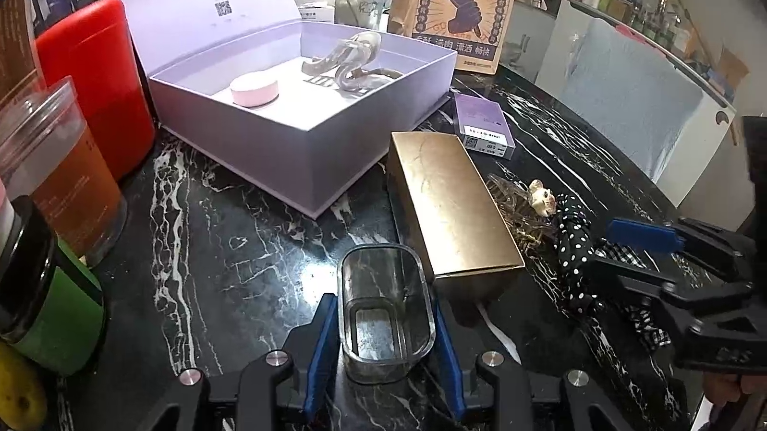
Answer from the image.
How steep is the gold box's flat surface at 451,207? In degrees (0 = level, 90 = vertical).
1°.
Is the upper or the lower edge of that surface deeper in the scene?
The upper edge.
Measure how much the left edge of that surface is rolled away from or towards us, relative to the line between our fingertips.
4° towards us.
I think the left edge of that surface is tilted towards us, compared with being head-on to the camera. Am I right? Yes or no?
Yes.
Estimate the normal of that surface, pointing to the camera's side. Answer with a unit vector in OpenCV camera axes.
x=0.09, y=-0.66, z=-0.74
